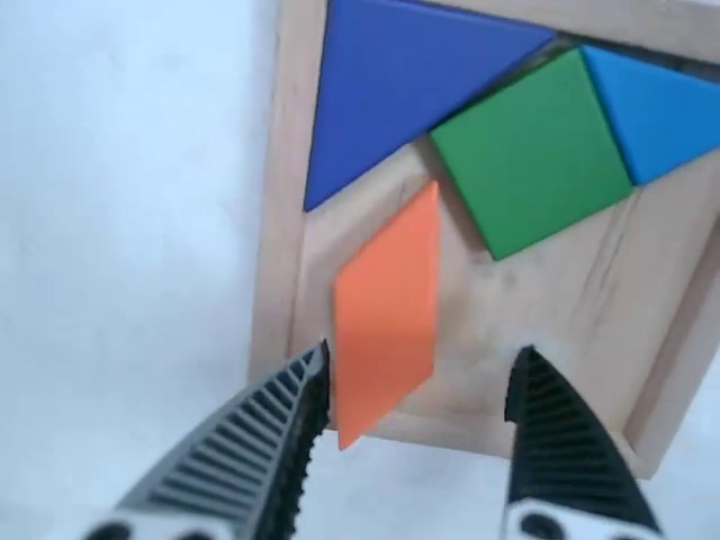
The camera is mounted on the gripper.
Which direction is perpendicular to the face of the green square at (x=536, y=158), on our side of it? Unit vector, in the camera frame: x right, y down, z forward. x=-0.04, y=0.41, z=-0.91
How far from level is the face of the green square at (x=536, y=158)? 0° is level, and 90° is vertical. 2 deg
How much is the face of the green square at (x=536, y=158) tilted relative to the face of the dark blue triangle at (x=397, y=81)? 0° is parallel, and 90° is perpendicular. 2 deg
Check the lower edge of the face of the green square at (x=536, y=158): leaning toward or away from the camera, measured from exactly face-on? Away from the camera
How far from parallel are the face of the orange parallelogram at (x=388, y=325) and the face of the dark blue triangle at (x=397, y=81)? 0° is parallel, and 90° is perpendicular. 4 deg
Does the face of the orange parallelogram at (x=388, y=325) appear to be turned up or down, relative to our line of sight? Down
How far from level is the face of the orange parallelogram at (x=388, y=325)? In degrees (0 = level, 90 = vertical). 4 deg
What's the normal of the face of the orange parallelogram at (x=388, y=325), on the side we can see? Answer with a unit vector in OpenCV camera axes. x=-0.04, y=0.31, z=-0.95
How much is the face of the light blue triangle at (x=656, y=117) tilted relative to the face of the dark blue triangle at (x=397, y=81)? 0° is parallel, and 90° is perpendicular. 0 deg
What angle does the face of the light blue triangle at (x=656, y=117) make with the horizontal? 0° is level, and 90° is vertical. 2 deg
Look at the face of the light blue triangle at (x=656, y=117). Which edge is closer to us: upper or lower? The upper edge
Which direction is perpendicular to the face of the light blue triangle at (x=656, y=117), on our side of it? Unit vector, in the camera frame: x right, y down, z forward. x=-0.06, y=0.39, z=-0.92
